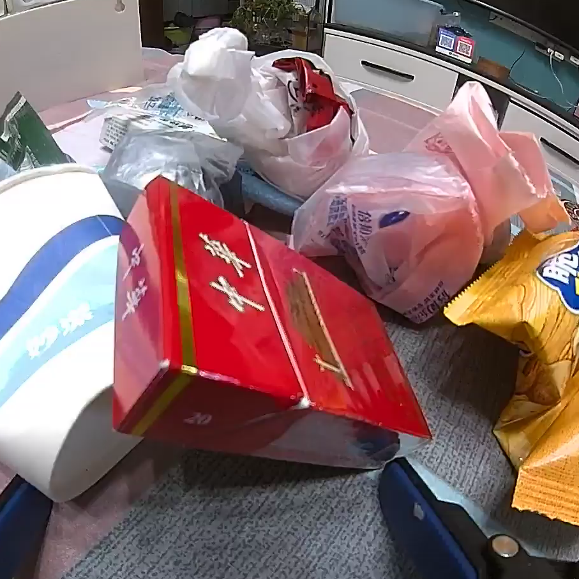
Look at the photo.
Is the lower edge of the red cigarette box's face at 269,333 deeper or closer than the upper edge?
Closer.
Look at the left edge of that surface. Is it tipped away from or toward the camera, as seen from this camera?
Toward.
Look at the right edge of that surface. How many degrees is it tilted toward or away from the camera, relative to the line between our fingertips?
37° away.
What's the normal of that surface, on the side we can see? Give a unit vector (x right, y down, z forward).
[0.70, -0.60, -0.40]
